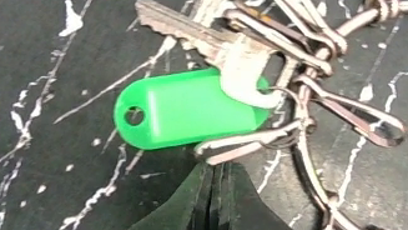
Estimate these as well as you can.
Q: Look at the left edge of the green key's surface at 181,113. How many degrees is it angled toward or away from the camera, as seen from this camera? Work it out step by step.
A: Normal (right, down, forward): [-0.02, -0.12, -0.99]
Result: 4 degrees away from the camera
